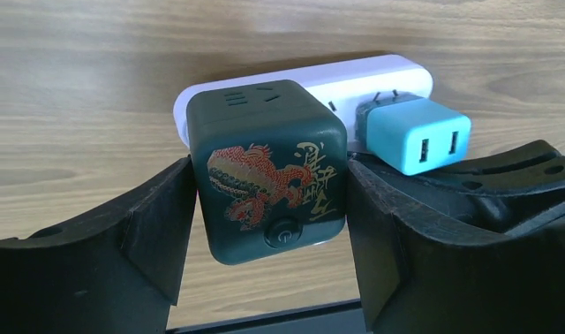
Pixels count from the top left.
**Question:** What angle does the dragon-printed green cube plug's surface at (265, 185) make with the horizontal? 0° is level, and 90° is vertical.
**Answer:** 11 deg

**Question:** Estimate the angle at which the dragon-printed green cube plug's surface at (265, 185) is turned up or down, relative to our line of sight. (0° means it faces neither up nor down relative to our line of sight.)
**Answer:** down by 28 deg

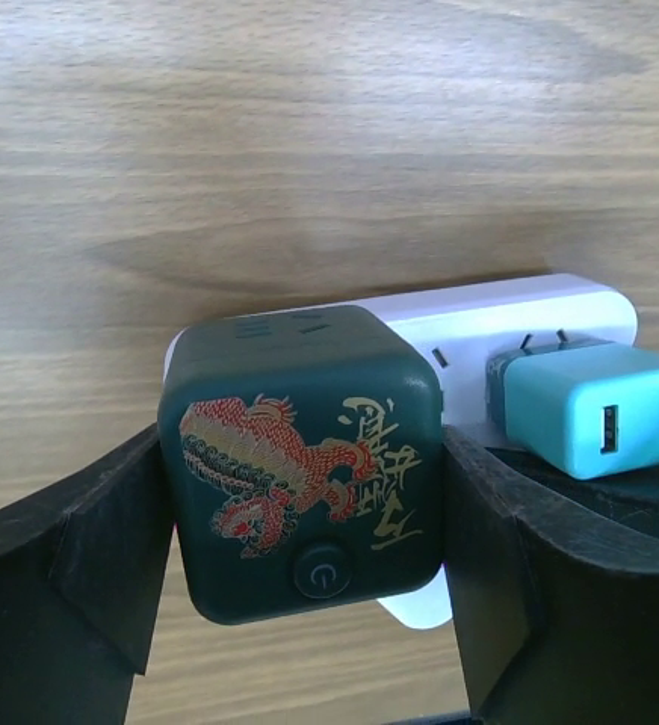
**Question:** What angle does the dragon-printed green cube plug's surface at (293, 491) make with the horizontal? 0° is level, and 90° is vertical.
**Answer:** 12 deg

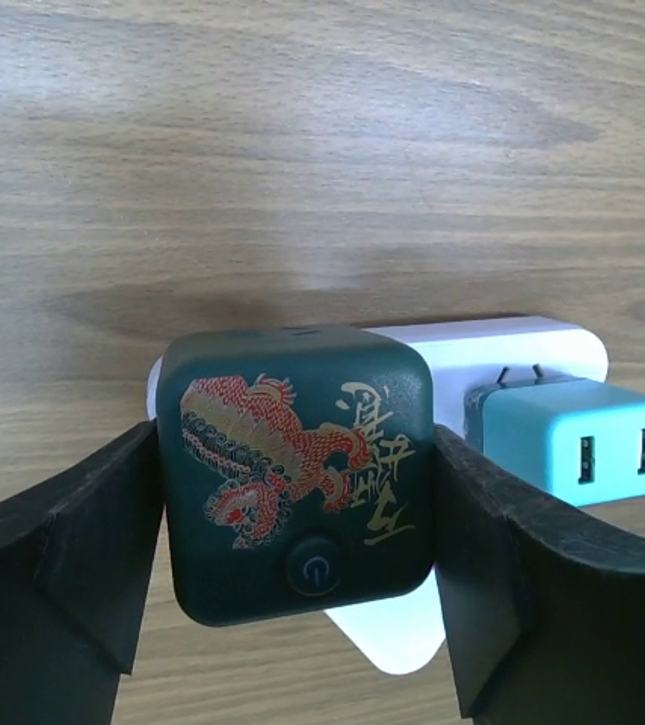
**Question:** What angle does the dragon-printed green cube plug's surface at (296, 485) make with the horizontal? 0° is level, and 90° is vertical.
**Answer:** 15 deg

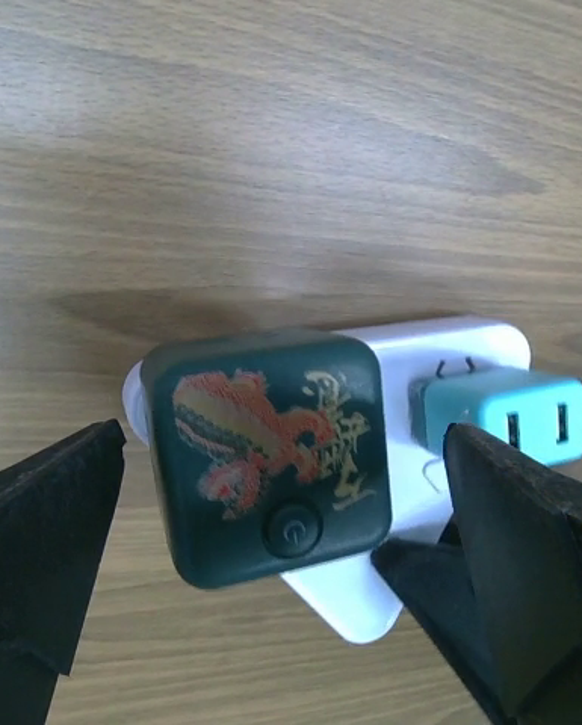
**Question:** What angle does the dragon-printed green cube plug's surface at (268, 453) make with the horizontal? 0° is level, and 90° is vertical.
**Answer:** 13 deg

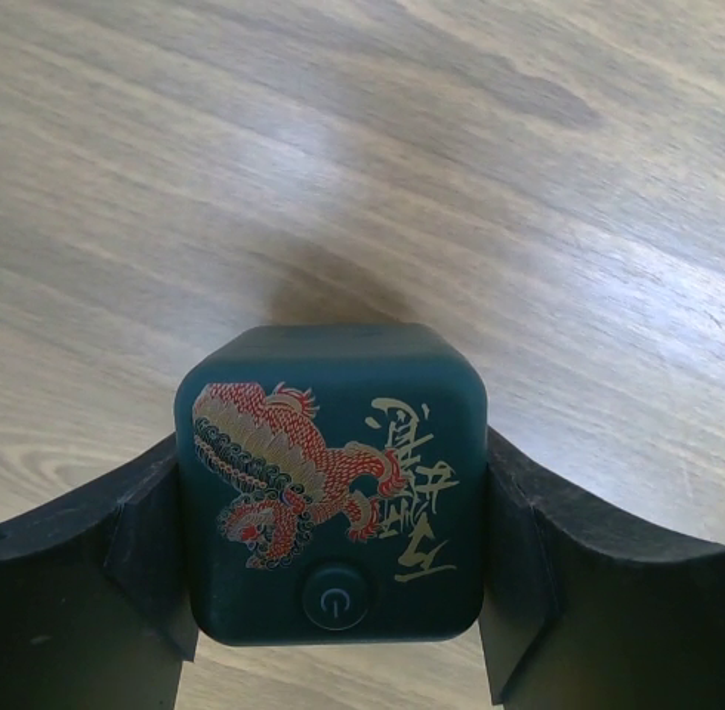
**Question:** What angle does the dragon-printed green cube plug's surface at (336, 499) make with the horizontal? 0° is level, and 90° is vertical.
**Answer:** 11 deg

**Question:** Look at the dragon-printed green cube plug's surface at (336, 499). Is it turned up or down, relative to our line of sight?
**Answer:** down

